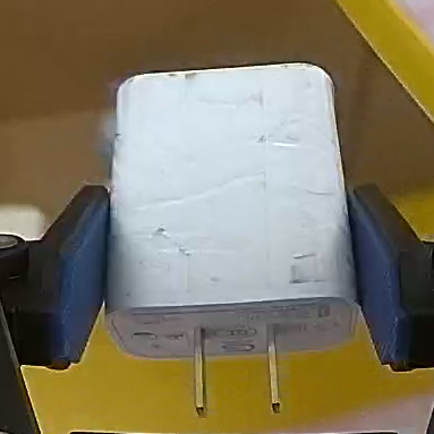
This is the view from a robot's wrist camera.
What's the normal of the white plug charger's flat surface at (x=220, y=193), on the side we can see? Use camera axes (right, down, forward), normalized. x=-0.10, y=-0.48, z=-0.87
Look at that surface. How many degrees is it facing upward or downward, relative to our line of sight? up by 31 deg
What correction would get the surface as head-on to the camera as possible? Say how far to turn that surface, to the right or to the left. turn it right by 7 deg
